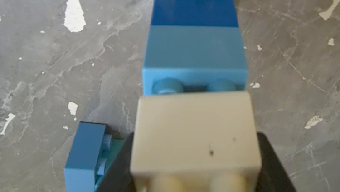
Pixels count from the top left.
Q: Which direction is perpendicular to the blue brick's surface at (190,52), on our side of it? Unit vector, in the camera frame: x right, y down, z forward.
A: x=0.01, y=-0.59, z=-0.81
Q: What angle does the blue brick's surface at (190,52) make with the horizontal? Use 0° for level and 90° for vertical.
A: 87°
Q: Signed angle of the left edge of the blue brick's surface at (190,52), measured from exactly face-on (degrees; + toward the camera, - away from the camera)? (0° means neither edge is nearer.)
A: 4
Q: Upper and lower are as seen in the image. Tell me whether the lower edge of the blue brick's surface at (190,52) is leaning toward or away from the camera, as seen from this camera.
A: Toward
